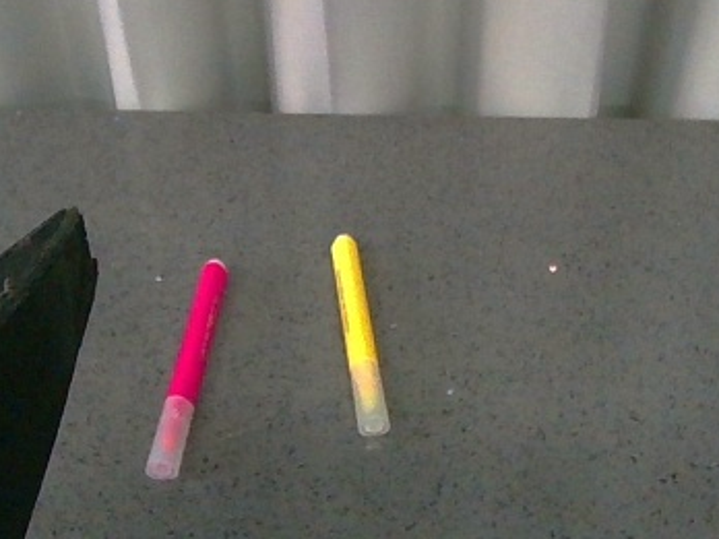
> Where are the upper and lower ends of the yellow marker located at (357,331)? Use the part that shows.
(341,234) and (375,435)
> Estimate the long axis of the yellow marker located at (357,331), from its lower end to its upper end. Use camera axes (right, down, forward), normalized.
[-0.13, -0.72, 0.68]
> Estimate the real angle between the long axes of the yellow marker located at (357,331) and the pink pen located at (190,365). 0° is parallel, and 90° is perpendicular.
11 deg
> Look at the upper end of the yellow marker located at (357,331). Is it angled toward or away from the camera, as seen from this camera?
Away
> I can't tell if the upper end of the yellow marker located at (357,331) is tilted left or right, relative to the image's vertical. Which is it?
Left
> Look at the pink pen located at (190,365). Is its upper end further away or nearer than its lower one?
Further away
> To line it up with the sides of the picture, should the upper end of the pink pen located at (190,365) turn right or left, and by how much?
Turn it left by 15 deg
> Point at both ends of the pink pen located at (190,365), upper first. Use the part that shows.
(218,260) and (159,479)
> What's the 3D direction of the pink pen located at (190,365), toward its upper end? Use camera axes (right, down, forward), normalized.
[0.05, -0.72, 0.70]
